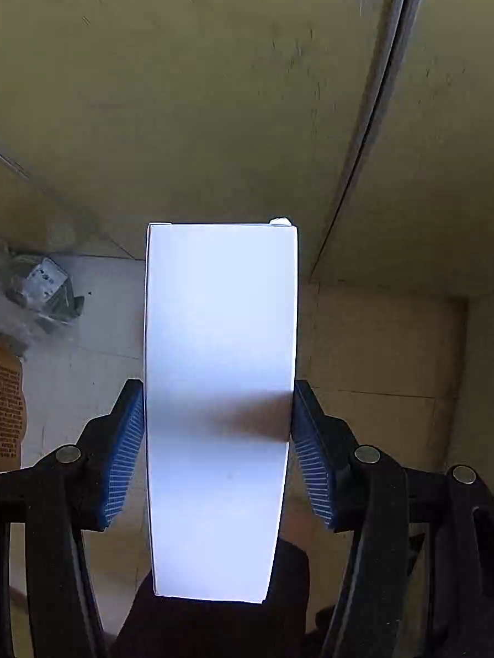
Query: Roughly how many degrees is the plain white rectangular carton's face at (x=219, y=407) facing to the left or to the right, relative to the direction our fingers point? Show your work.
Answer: Normal (right, down, forward): (0.08, 0.01, -1.00)
Fingers: (-0.09, -0.32, 0.94)
Result: Left by 1°.
